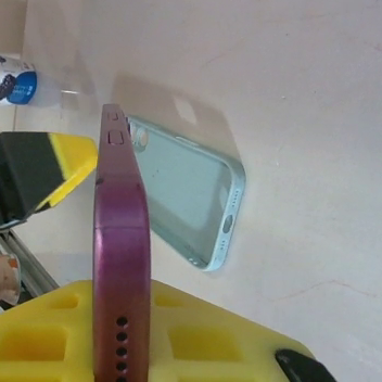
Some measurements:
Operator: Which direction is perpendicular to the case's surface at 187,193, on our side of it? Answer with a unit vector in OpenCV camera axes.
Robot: x=-0.77, y=0.00, z=-0.64
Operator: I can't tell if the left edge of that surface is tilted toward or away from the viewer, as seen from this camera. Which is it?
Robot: away
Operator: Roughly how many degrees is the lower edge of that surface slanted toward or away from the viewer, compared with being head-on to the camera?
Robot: 0 degrees
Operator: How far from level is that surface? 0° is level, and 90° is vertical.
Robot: 1 degree
